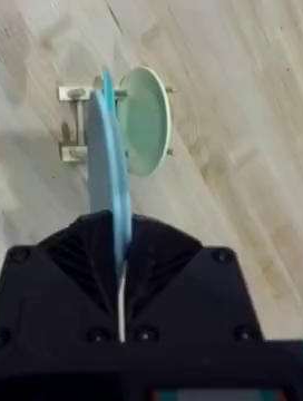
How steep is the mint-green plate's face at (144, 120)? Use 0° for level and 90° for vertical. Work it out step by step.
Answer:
Normal (right, down, forward): [-0.86, 0.11, -0.50]
Up: [0.37, 0.20, -0.91]
Result: 81 degrees.
